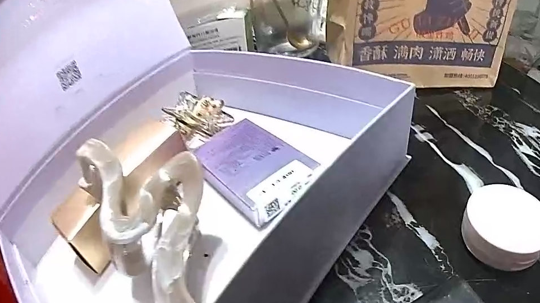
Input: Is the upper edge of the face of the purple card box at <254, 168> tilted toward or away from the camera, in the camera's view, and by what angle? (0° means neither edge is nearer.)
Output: 51° away.
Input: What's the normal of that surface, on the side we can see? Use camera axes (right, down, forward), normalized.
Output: x=-0.21, y=-0.79, z=-0.58
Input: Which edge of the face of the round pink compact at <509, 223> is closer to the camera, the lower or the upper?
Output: Lower.
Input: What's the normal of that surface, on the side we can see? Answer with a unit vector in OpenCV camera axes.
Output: x=-0.20, y=-0.78, z=-0.60
